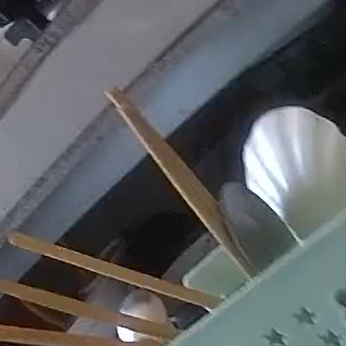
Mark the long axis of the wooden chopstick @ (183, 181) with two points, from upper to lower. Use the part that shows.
(112, 87) and (255, 274)
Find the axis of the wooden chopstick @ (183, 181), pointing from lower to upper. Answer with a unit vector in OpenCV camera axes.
x=-0.55, y=-0.72, z=-0.43
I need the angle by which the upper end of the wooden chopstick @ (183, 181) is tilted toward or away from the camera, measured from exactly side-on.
toward by 27 degrees
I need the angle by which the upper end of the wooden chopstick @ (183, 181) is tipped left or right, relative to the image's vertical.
left by 37 degrees
